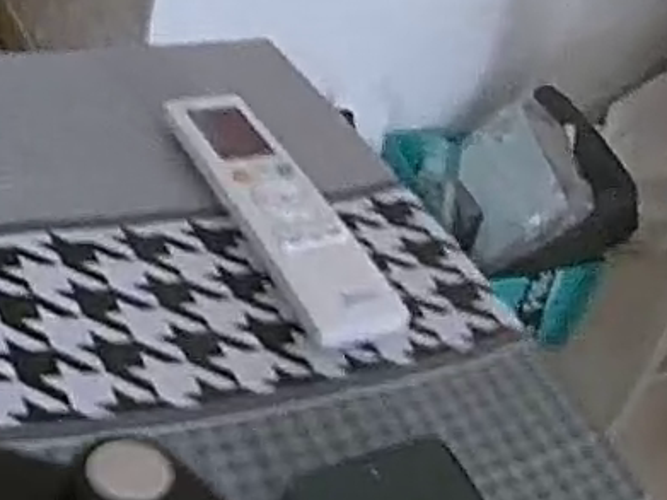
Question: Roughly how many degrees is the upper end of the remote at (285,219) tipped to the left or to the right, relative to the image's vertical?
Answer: 37 degrees left

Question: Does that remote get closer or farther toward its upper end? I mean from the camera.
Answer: farther

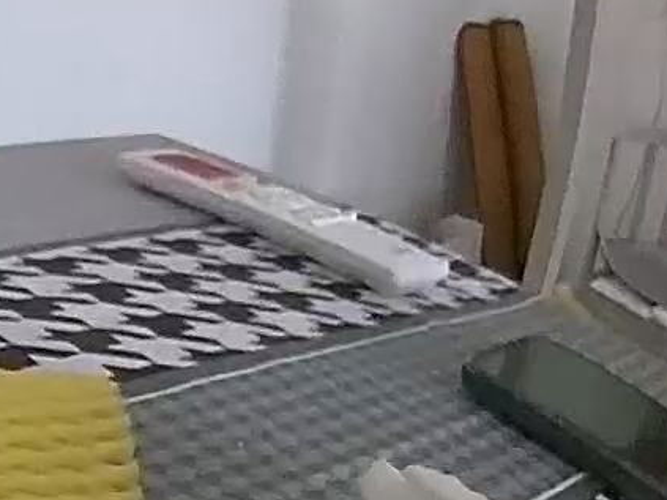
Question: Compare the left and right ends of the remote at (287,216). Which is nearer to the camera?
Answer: right

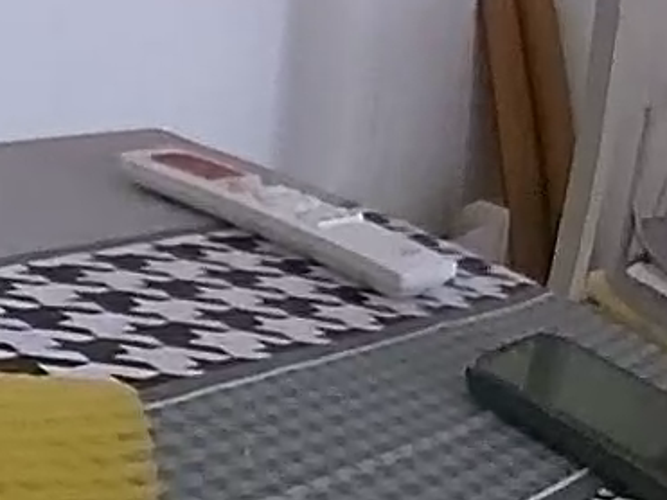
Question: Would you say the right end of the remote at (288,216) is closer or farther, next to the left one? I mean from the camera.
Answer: closer

